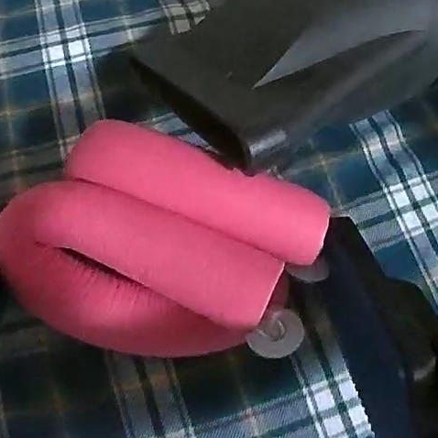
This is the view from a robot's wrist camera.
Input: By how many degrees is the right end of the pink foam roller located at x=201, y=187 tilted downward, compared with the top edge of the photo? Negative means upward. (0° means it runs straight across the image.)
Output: 22
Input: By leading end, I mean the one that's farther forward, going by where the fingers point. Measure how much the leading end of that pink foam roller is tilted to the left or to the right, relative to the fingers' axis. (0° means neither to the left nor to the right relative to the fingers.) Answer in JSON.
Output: {"direction": "left", "degrees": 68}
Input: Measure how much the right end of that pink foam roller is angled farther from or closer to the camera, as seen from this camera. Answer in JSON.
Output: {"direction": "closer", "degrees": 10}
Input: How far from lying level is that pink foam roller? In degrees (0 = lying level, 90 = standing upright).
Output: 1 deg
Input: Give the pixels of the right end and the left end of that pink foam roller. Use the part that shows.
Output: x=326, y=236 and x=77, y=134
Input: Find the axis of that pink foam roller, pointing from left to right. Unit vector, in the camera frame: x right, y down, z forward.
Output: [0.92, 0.38, -0.11]
